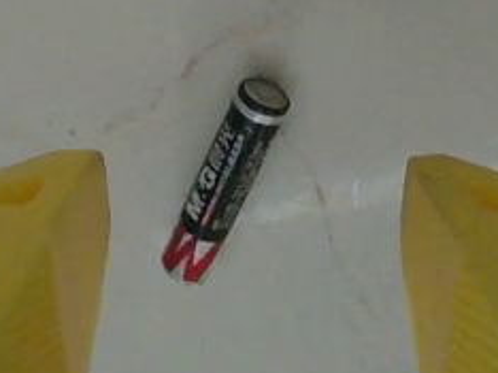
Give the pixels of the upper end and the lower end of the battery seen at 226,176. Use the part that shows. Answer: 272,81 and 177,278
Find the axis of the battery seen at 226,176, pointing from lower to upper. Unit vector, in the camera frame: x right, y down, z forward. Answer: x=0.39, y=-0.75, z=-0.54
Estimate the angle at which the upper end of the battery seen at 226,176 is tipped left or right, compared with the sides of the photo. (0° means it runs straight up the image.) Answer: 26 degrees right
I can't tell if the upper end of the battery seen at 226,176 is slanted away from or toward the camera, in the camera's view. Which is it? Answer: toward the camera
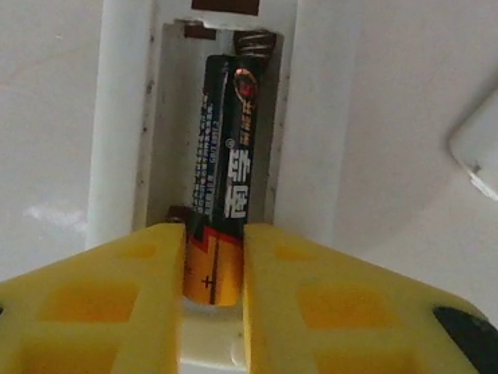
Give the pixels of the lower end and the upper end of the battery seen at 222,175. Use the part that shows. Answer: 208,305 and 234,55
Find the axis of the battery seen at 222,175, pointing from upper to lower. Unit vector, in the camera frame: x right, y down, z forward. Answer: x=-0.11, y=0.99, z=0.13
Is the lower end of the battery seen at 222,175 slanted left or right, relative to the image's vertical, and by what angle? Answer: 6 degrees left
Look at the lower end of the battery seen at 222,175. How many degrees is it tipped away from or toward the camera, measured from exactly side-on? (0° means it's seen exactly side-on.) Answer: 7 degrees away from the camera
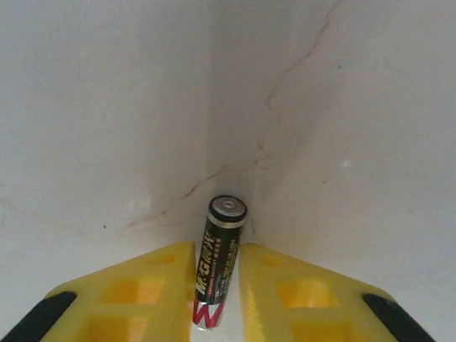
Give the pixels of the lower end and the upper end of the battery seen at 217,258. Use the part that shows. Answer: 203,329 and 229,196
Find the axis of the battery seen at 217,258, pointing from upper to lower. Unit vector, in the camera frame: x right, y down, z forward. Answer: x=-0.16, y=0.86, z=0.49
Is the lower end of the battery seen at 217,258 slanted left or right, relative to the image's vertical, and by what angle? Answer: 11 degrees left
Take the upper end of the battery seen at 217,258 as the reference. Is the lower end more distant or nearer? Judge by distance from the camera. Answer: more distant
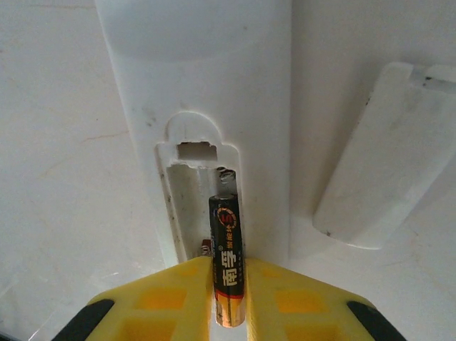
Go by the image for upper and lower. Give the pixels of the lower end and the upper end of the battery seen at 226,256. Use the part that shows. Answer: 230,327 and 223,194
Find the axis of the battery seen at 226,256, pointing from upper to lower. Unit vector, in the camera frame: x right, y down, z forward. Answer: x=0.05, y=0.98, z=0.20
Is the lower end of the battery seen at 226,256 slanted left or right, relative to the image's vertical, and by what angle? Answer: 3 degrees right
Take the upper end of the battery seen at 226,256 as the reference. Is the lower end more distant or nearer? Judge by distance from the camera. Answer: more distant
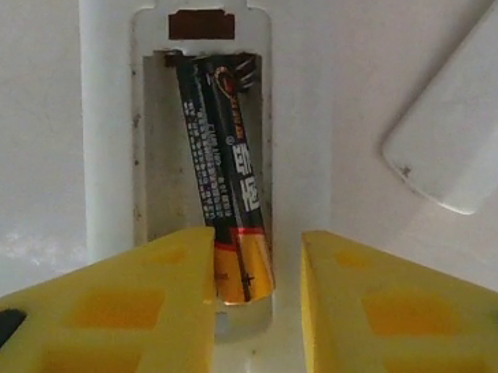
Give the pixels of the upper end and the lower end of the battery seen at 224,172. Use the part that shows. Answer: 201,52 and 249,301
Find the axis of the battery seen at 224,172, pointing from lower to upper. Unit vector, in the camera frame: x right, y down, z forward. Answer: x=-0.19, y=-0.96, z=-0.21
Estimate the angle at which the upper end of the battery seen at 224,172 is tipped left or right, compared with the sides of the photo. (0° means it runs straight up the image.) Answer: 11 degrees left
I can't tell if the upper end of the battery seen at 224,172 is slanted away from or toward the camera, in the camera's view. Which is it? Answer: toward the camera
